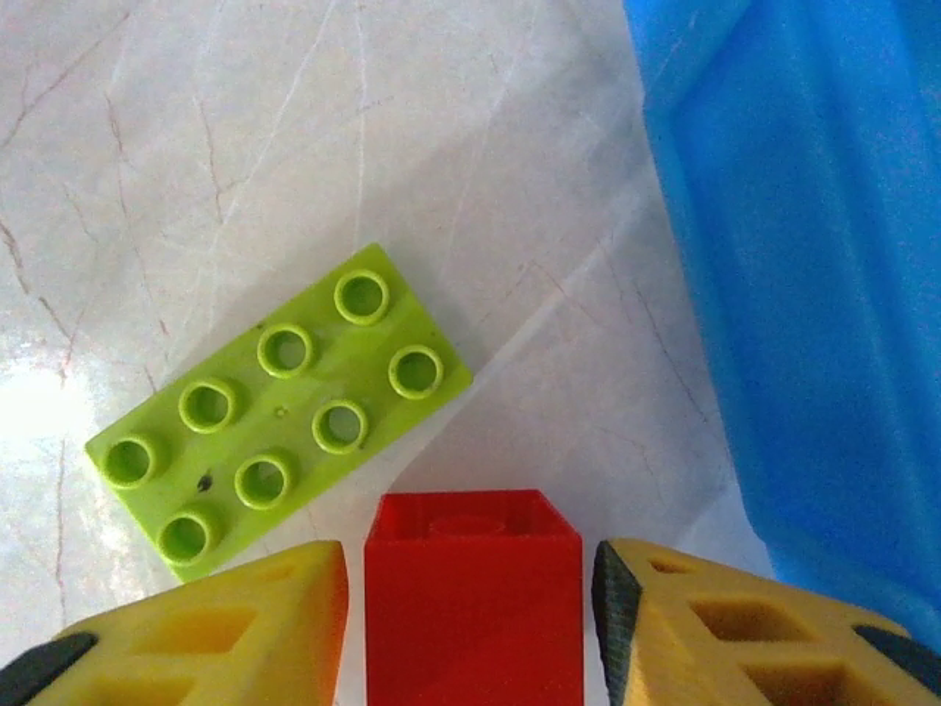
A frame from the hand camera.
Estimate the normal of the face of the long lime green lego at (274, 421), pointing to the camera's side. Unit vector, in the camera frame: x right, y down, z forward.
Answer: x=0.08, y=-0.01, z=-1.00
